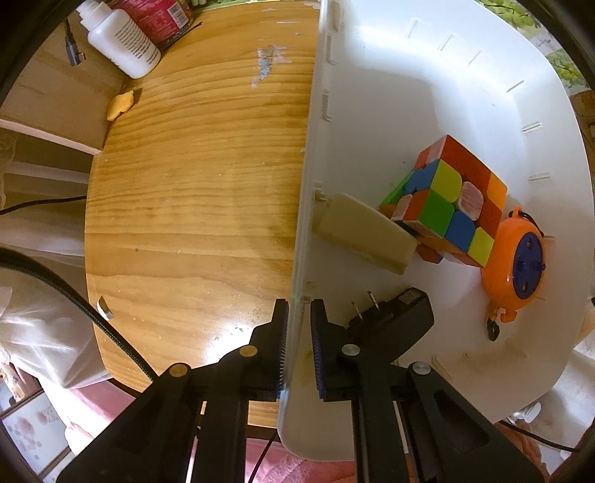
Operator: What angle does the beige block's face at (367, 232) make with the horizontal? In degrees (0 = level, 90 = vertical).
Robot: 7 deg
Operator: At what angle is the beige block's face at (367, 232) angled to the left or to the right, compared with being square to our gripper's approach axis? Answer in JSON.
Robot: {"direction": "left", "degrees": 7}
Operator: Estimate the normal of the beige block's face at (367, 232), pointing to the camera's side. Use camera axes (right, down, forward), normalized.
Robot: x=-0.11, y=0.10, z=-0.99
